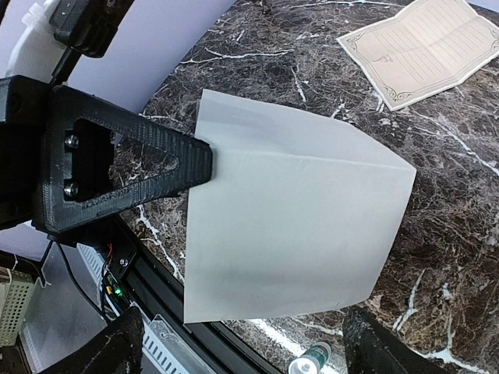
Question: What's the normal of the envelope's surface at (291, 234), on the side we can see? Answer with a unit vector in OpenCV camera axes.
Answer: x=0.22, y=0.26, z=-0.94

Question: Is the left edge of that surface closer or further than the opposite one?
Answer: Closer.

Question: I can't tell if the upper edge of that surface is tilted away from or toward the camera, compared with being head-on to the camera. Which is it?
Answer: Toward.

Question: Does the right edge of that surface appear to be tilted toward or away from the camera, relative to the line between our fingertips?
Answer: Away.

